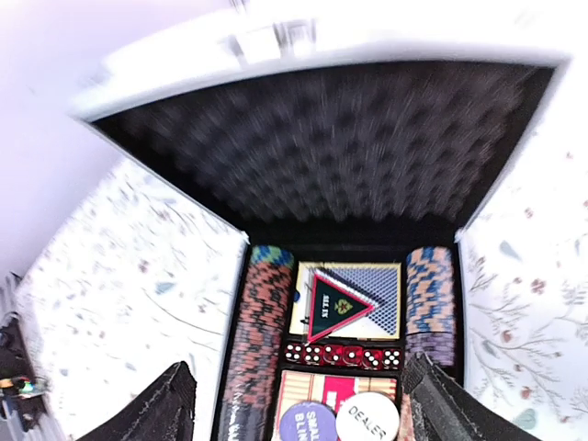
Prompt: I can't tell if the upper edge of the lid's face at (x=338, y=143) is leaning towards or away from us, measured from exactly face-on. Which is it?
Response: Towards

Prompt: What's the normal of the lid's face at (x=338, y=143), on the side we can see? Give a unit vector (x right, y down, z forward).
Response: x=-0.08, y=0.96, z=-0.28

